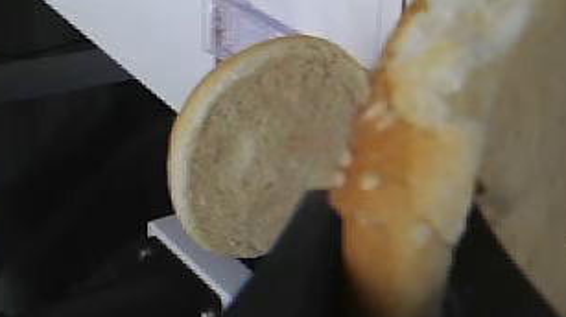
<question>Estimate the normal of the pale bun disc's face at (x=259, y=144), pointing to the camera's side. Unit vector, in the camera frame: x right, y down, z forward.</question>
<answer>x=0.49, y=0.39, z=-0.78</answer>
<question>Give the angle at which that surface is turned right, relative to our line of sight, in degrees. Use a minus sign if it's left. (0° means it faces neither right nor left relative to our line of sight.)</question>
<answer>31</answer>
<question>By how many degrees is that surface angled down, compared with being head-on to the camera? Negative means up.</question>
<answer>25</answer>
